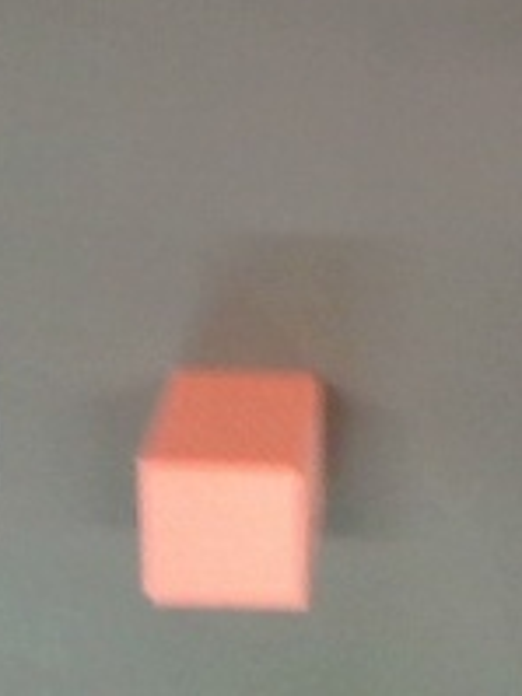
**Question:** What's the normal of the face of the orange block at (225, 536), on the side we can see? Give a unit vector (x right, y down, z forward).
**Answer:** (-0.15, 0.55, -0.82)

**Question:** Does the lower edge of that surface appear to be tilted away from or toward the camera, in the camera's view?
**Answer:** Away

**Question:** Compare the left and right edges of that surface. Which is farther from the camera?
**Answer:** Left

